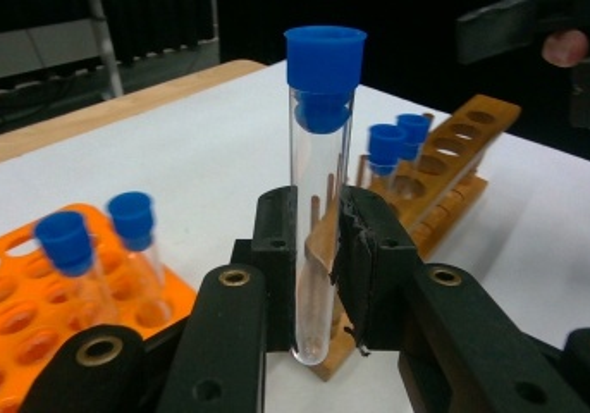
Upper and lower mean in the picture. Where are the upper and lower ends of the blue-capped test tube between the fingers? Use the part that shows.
[321, 26] and [313, 364]

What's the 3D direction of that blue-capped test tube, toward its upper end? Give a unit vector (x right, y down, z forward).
x=-0.01, y=-0.83, z=-0.56

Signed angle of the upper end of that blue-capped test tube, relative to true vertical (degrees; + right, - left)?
-6

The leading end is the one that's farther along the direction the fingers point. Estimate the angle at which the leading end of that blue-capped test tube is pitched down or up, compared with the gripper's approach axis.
73 degrees down

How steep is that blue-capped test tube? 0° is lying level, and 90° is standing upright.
82 degrees

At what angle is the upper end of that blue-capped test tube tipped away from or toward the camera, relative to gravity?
5 degrees away

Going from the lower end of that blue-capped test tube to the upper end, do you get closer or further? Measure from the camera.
closer

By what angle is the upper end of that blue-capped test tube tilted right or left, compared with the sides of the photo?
1 degree right

